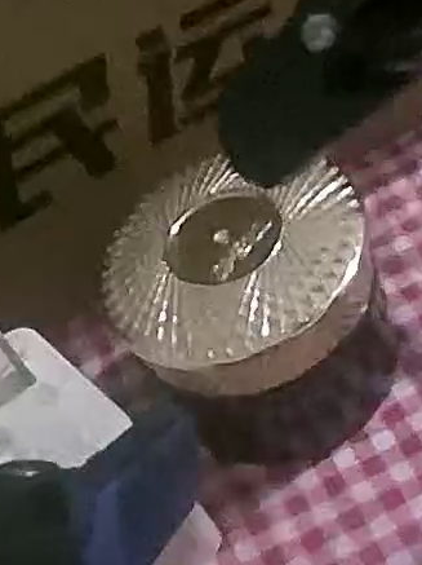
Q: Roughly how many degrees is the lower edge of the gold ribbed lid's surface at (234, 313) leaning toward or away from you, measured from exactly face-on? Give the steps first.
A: Normal (right, down, forward): (-0.34, -0.53, -0.77)
Result: 32° toward me
